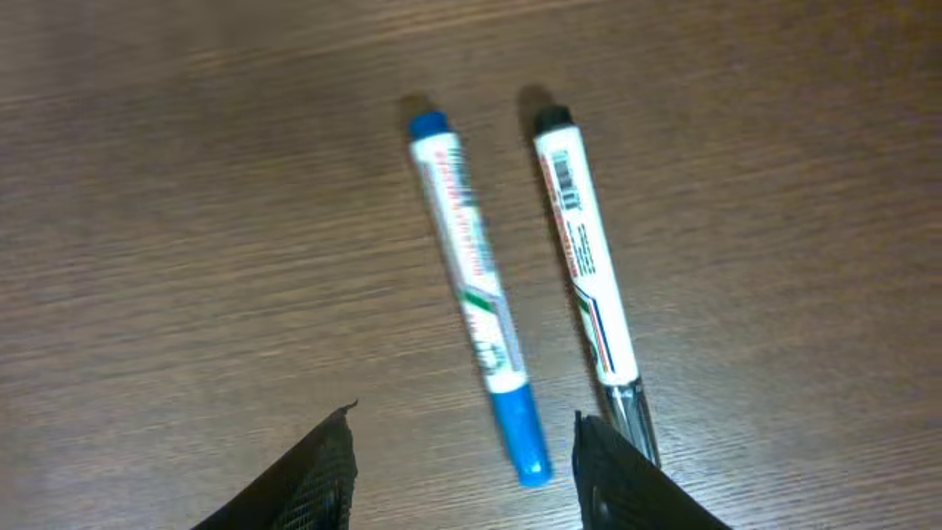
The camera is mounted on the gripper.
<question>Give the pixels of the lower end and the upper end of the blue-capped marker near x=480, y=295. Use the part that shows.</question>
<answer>x=536, y=486 and x=426, y=113</answer>
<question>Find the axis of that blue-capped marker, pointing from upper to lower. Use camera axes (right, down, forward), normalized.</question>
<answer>x=0.28, y=0.95, z=0.13</answer>
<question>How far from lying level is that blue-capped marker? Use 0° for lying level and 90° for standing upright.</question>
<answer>2°</answer>
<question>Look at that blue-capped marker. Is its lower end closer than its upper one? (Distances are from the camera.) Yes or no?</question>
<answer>no</answer>
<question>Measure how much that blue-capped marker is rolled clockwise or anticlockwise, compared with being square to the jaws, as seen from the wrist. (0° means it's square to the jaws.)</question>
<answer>anticlockwise by 17°</answer>
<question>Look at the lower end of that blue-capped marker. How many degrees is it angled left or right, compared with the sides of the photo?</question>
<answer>right by 16°</answer>
